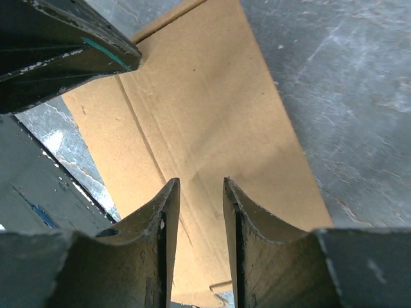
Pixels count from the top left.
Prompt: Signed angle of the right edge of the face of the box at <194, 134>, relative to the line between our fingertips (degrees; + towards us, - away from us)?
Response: 16

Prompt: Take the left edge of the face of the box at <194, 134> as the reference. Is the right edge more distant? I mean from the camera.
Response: nope

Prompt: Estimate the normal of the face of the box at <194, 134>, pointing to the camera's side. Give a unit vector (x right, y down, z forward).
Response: x=-0.26, y=0.18, z=-0.95

